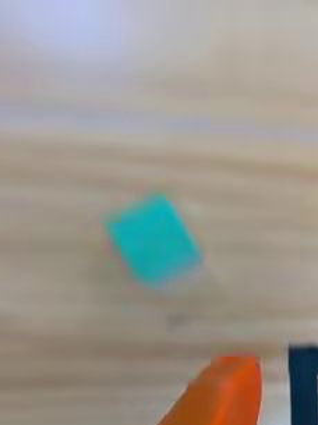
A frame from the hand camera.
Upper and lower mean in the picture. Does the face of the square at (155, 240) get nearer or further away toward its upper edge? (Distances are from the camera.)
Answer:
further away
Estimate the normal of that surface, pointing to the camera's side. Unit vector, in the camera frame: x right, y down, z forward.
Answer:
x=-0.15, y=-0.25, z=-0.96
